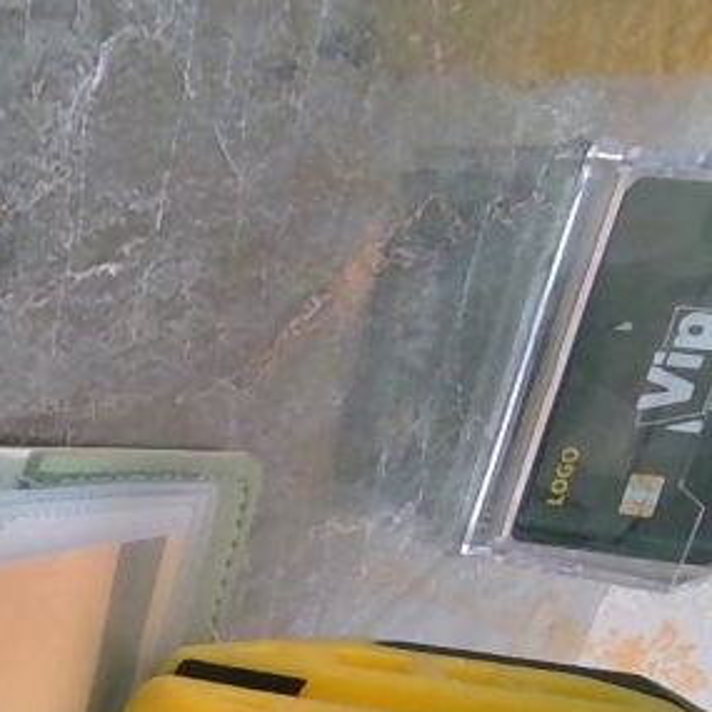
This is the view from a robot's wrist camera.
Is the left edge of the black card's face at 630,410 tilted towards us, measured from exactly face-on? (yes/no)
yes

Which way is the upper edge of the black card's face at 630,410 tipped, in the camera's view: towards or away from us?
towards

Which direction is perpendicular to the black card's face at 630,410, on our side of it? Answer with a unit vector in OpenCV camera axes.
[0.22, 0.09, -0.97]

